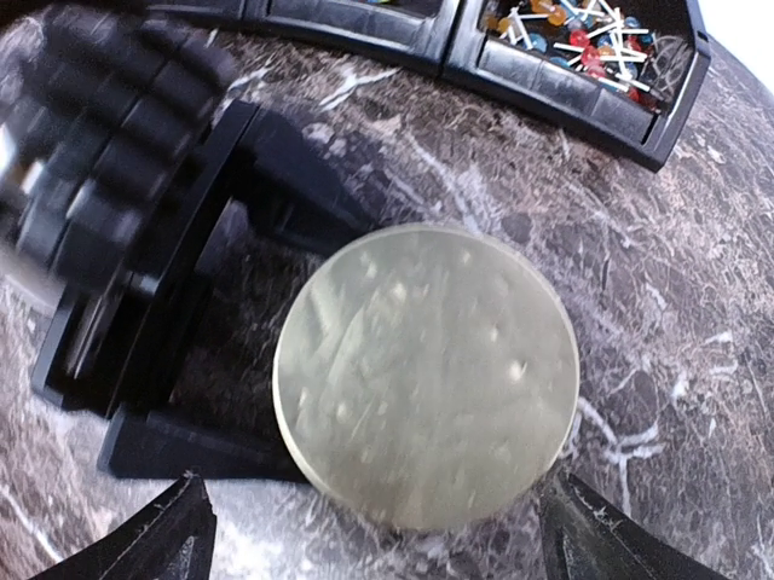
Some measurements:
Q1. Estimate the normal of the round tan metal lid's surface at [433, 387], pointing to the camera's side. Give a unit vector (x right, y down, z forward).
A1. (0.01, -0.28, -0.96)

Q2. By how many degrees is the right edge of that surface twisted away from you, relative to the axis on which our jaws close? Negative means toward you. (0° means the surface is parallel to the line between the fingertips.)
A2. 0

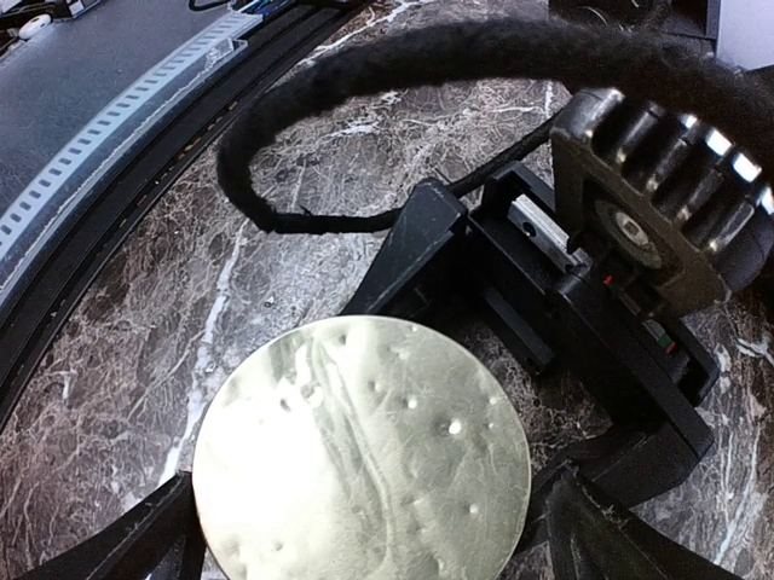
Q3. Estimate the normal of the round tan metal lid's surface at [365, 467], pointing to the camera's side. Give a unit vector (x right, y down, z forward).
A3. (0.08, -0.54, -0.84)

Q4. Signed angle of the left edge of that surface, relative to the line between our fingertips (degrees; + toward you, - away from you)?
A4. 4

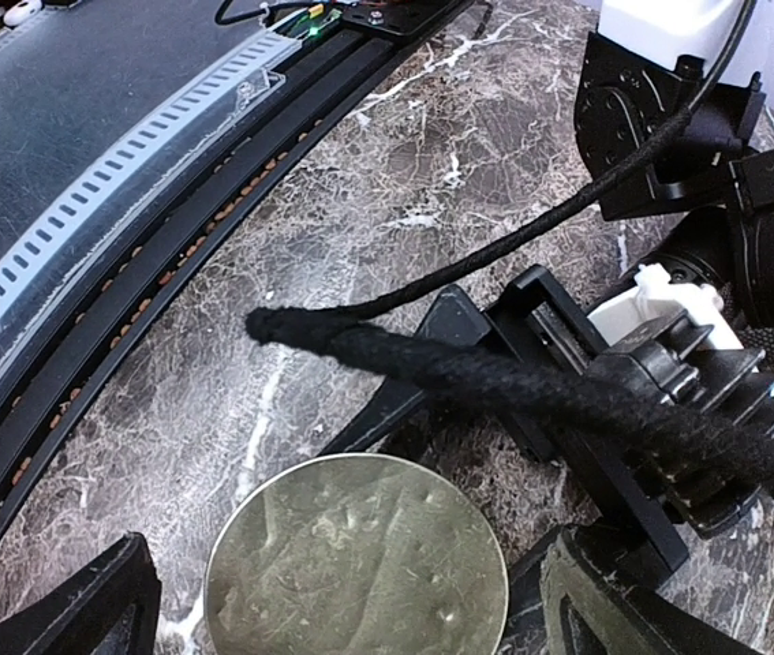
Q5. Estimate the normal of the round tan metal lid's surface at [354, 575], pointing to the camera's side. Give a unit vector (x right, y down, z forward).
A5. (0.18, -0.45, -0.88)

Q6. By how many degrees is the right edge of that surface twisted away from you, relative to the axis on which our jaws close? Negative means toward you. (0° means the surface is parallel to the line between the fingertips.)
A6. 6

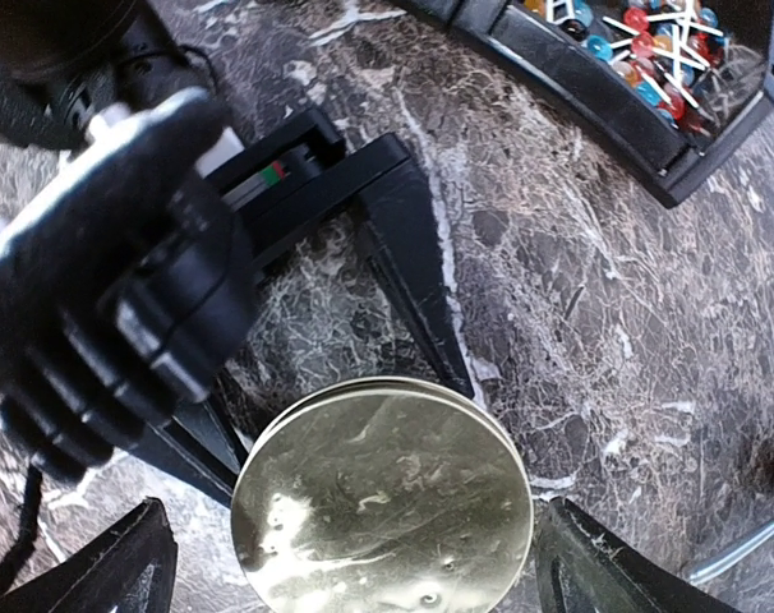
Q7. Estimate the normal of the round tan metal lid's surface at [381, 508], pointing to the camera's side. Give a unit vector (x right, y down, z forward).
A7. (0.03, -0.03, -1.00)

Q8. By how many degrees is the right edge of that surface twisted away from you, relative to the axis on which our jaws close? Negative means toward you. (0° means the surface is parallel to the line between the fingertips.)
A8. -2

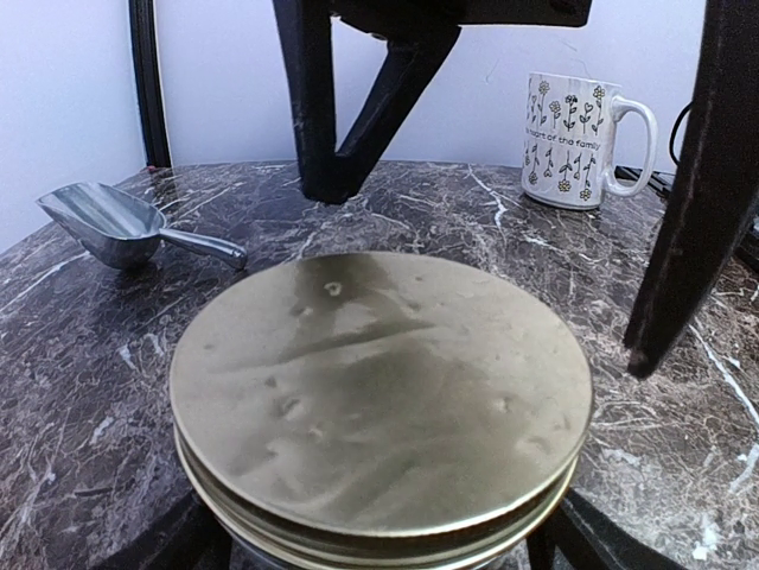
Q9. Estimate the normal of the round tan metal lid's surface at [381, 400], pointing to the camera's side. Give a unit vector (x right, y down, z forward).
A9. (0.02, -0.87, -0.50)

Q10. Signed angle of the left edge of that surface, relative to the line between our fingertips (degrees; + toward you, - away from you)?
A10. 2

